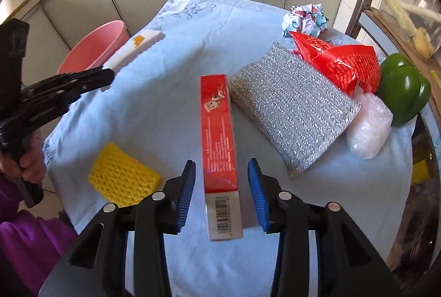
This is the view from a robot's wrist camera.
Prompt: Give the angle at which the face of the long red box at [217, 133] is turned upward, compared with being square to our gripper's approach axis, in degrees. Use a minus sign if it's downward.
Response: 40

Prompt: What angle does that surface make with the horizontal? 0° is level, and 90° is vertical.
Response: 1°

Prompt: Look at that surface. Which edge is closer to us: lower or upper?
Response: lower

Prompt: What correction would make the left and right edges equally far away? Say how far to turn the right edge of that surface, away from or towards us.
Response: turn it 6° away from us

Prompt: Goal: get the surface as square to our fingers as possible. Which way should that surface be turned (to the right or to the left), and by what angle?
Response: turn it 6° right

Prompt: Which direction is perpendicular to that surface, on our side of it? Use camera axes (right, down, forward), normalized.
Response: x=-0.08, y=-0.28, z=-0.96

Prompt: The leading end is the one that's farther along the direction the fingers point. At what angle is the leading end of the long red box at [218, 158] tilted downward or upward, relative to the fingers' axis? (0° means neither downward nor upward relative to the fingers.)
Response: 50° up

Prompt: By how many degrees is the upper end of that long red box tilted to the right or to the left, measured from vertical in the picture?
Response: 4° left

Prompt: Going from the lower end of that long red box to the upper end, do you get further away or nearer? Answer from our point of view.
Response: further away

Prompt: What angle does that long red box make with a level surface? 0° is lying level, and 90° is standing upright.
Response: 2°

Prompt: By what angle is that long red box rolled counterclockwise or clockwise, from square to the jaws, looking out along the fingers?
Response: 6° CCW

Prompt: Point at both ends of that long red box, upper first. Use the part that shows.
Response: [213, 74] and [225, 240]

